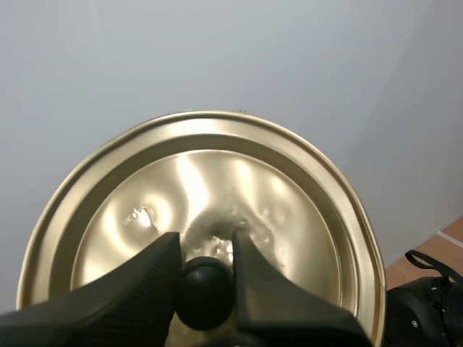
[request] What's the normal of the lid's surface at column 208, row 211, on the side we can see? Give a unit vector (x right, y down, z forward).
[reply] x=0.01, y=-0.18, z=-0.98
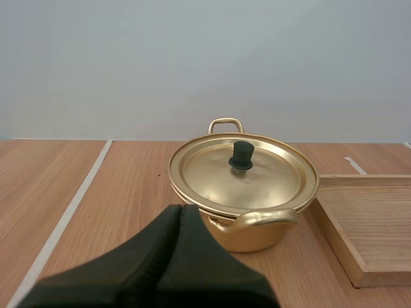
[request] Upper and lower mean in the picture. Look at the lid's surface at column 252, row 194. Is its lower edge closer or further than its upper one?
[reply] Closer.
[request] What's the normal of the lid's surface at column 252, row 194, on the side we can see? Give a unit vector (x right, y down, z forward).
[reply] x=0.03, y=-0.86, z=-0.51
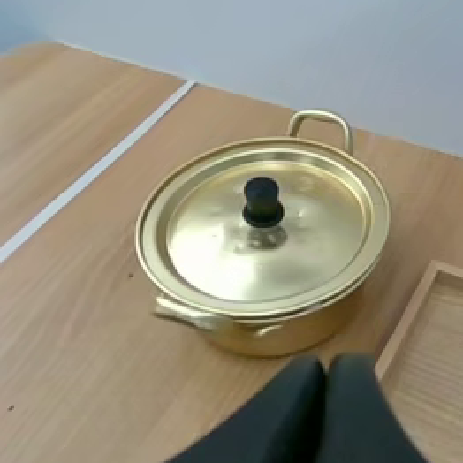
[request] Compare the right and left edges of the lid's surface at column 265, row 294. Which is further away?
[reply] Left.
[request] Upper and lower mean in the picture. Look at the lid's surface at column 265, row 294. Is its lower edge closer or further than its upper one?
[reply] Closer.
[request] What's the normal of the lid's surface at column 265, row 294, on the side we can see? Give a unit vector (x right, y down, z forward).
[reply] x=-0.18, y=-0.69, z=-0.70
